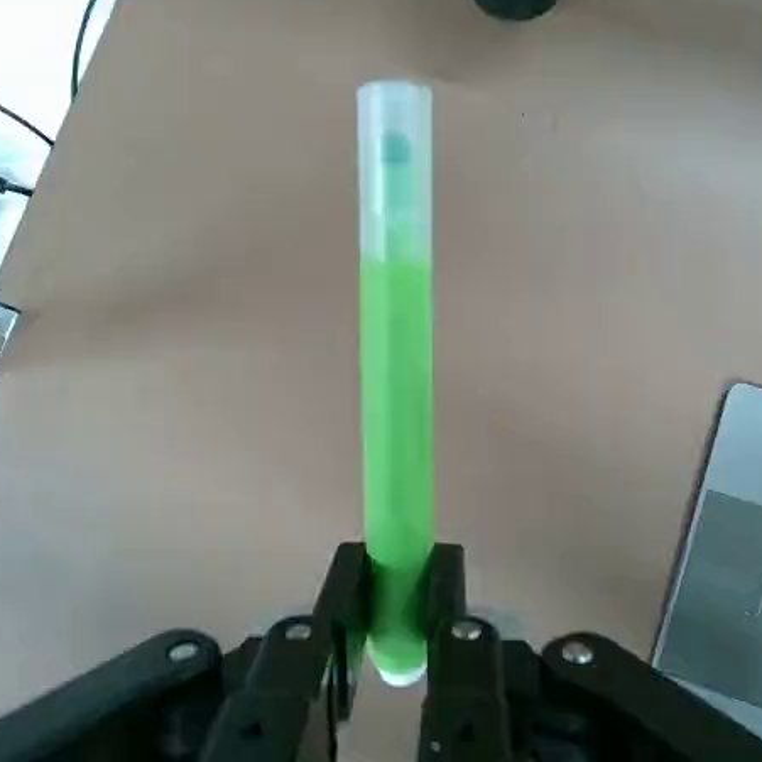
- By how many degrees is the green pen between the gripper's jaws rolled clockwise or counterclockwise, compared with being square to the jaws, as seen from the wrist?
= 0°
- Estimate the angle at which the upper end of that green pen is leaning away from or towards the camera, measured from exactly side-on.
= 12° towards
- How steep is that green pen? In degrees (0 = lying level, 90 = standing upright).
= 18°
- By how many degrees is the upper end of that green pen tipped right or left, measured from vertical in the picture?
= 1° left
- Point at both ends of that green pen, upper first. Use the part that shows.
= (394, 81) and (401, 685)
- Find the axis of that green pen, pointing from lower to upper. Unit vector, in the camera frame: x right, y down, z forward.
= x=-0.02, y=-0.98, z=-0.18
